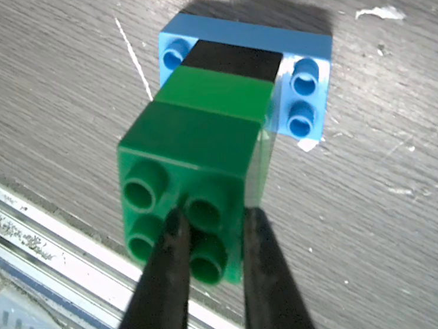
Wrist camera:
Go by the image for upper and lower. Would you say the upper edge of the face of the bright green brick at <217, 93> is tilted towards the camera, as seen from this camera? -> nope
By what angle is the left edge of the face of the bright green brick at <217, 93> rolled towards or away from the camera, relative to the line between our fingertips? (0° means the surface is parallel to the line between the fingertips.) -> 0 degrees
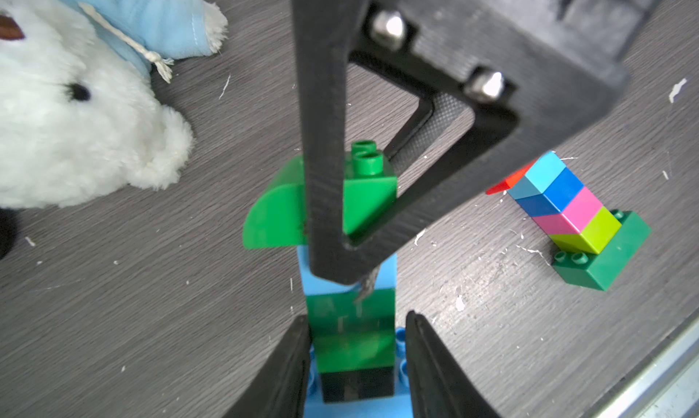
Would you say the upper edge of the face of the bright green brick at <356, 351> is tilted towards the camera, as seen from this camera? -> yep
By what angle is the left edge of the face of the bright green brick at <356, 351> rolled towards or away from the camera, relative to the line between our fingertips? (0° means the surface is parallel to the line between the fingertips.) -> towards by 2 degrees
